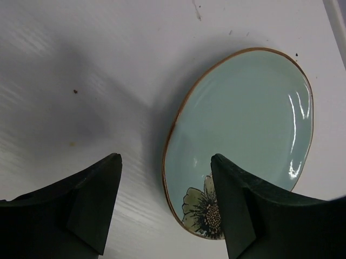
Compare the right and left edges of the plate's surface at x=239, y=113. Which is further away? Right
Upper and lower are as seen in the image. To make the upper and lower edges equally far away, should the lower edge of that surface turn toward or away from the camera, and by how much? Turn it toward the camera by 14°
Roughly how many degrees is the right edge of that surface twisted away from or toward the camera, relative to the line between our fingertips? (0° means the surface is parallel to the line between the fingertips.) Away by 26°
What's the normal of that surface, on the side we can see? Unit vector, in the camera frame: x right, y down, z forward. [0.42, 0.23, -0.87]
